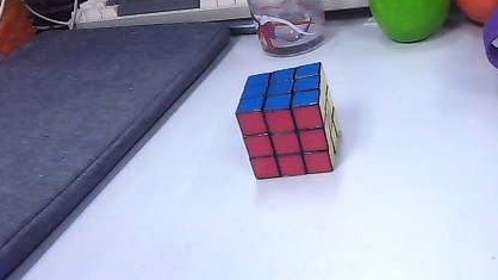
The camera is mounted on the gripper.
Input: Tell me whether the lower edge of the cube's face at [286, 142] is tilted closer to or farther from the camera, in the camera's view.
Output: Farther
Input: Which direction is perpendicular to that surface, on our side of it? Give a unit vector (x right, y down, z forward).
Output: [-0.17, 0.55, -0.82]
